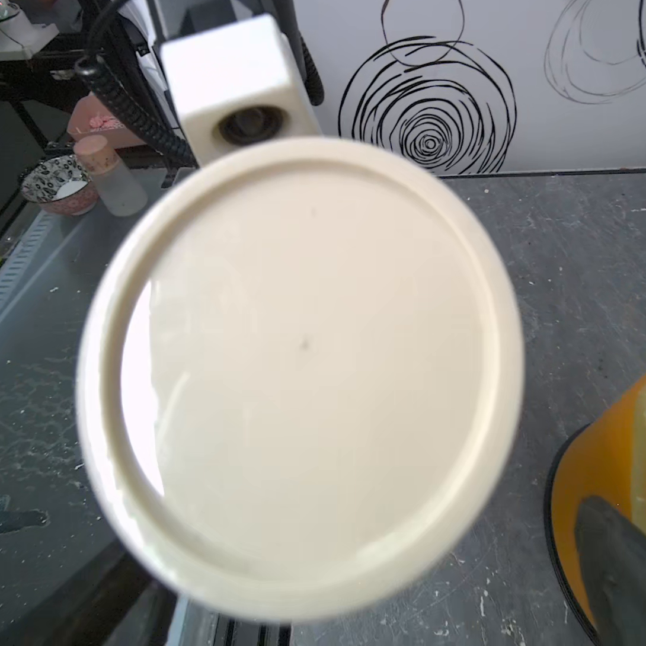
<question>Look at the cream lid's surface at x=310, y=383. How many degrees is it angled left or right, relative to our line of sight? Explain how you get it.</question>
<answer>Normal (right, down, forward): (-0.16, -0.19, -0.97)
Result: 11 degrees left</answer>
